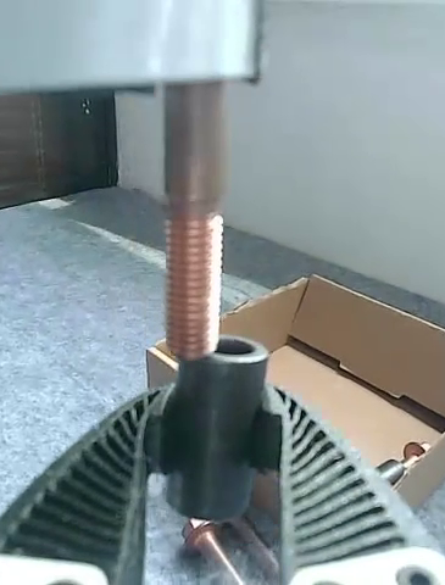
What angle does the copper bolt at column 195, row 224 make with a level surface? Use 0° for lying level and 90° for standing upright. 74 degrees
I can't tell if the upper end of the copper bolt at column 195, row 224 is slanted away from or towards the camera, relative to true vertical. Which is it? away
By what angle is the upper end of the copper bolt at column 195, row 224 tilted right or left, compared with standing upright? 1 degree right
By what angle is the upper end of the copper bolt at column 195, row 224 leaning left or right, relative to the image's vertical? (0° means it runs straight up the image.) 1 degree right
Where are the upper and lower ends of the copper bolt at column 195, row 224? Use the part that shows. column 196, row 81 and column 194, row 358
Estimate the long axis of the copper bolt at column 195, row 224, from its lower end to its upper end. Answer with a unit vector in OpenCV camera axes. x=0.02, y=-0.98, z=-0.18
